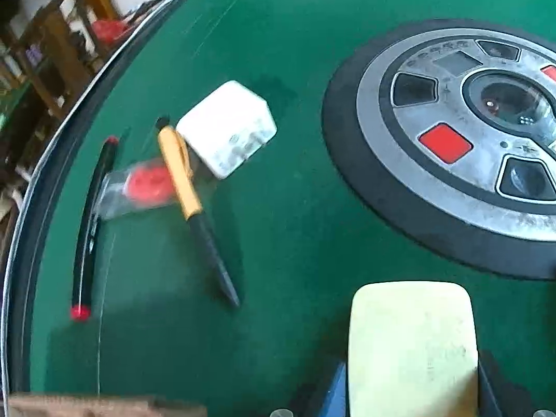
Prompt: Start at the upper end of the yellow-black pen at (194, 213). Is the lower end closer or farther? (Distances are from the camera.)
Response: Closer

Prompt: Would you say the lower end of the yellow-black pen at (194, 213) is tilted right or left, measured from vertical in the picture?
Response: Right

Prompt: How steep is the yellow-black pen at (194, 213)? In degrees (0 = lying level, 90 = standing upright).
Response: 11 degrees

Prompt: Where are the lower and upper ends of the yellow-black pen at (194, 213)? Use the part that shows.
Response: (238, 307) and (163, 116)

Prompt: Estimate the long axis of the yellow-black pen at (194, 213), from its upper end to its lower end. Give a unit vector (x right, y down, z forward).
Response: x=0.45, y=0.79, z=-0.42

